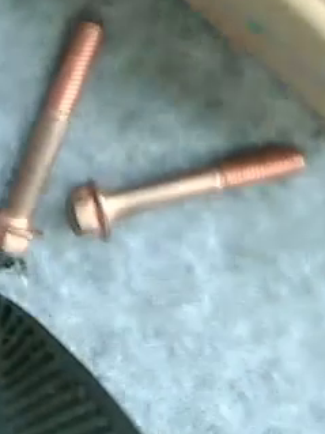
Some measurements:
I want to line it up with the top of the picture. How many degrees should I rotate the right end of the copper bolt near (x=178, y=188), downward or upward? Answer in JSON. {"turn": "down", "degrees": 15}
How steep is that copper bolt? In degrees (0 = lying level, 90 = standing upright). 7 degrees.
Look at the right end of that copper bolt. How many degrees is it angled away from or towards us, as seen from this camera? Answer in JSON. {"direction": "away", "degrees": 23}
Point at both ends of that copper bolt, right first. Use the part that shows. (x=303, y=154) and (x=68, y=218)
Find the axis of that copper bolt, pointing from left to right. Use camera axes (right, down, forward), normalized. (0.90, -0.27, 0.34)
